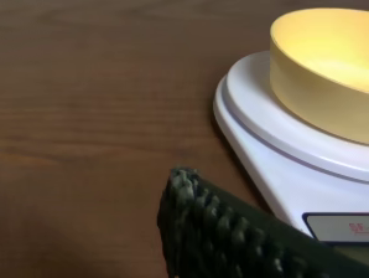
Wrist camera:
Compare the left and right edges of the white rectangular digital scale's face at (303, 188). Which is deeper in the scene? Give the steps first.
Normal (right, down, forward): (0.20, -0.70, -0.68)
Result: Right
